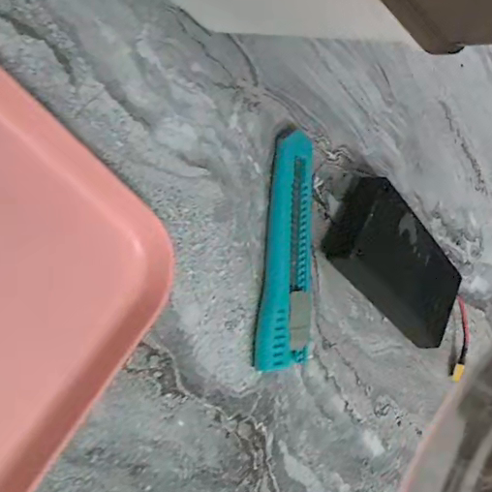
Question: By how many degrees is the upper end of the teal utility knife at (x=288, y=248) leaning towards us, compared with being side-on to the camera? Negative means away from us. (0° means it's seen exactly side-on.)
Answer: -4

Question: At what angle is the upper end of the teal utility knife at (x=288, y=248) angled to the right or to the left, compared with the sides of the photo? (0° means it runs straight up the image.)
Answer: 3 deg right

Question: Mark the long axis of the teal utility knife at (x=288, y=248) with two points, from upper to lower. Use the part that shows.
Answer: (x=295, y=129) and (x=280, y=370)

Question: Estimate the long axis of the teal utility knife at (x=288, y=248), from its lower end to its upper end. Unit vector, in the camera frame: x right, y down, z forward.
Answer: (0.04, -1.00, 0.06)

